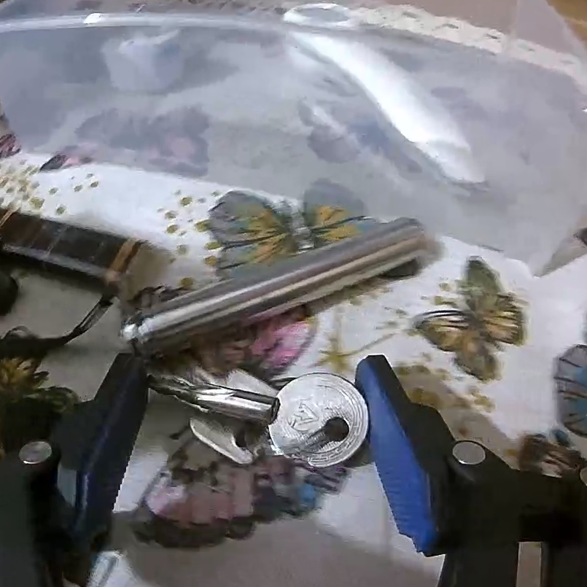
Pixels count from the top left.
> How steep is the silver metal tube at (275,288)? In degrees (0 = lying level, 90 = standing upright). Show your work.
Ends: left (123,342); right (425,231)
Axis, right to left (right, down, forward): (-0.88, 0.33, -0.34)
Up: (0.05, -0.57, -0.82)
Result: 3°
